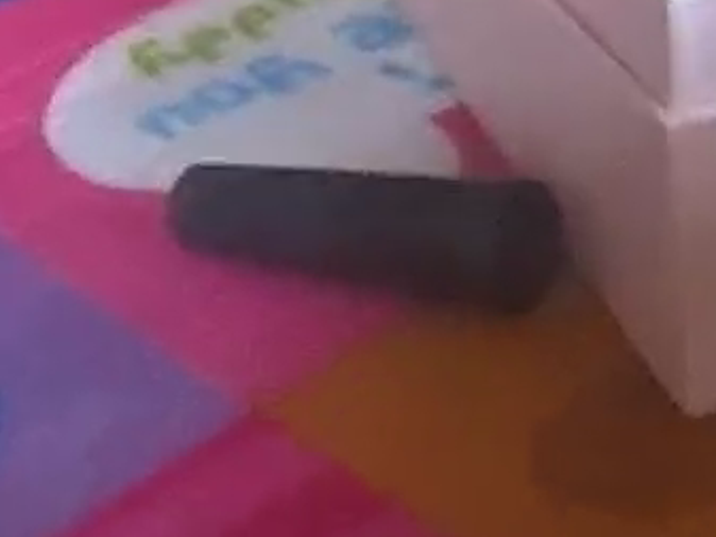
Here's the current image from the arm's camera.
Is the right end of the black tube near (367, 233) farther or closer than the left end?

closer

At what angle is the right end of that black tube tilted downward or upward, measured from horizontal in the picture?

downward by 7°

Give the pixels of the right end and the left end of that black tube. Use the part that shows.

(572, 259) and (164, 209)

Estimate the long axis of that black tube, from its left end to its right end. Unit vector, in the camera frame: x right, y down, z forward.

[0.82, 0.11, -0.56]

